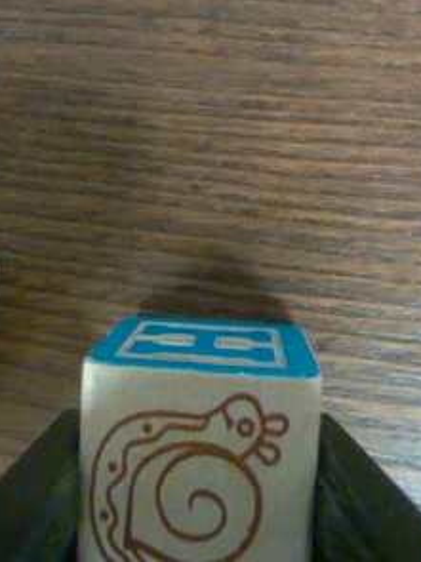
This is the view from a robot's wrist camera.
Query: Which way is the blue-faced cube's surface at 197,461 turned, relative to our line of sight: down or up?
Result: Down
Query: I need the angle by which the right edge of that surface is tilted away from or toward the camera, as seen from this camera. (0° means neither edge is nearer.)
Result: Away by 1°
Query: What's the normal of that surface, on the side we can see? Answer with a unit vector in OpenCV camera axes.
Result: [0.03, 0.11, -0.99]
